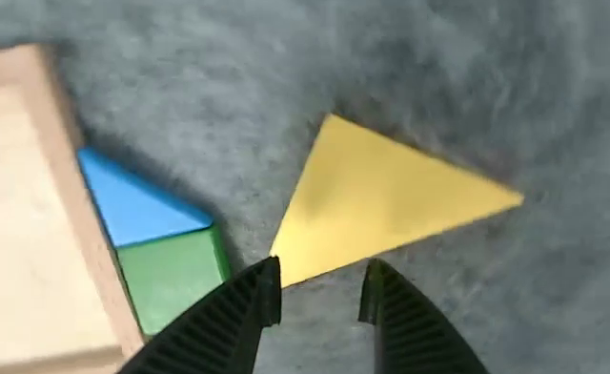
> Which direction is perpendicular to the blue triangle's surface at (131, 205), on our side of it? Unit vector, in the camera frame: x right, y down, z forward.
x=-0.04, y=0.26, z=-0.97
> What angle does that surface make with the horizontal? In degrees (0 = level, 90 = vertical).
2 deg
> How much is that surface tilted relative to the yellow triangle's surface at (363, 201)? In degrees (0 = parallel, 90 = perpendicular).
1 deg
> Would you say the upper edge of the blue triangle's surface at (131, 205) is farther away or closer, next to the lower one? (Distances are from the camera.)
Closer
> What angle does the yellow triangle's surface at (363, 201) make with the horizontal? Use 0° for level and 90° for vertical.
1 deg
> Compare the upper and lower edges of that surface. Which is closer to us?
Upper
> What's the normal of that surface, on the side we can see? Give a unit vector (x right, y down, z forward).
x=-0.06, y=0.26, z=-0.96
